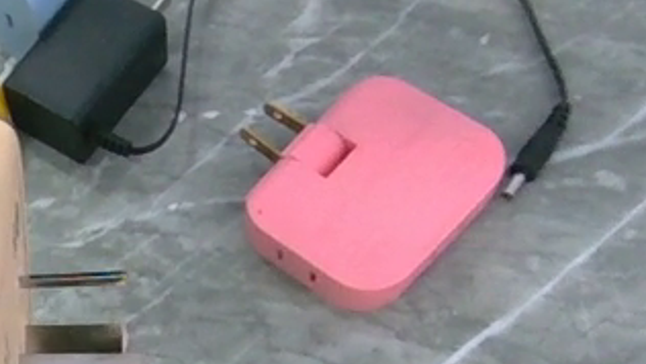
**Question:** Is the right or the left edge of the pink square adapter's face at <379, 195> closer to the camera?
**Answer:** Left

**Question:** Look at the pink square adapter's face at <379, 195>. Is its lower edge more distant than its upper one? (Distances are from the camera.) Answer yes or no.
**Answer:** No

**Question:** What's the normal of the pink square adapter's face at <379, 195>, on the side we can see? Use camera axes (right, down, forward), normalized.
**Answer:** (0.07, -0.51, -0.86)

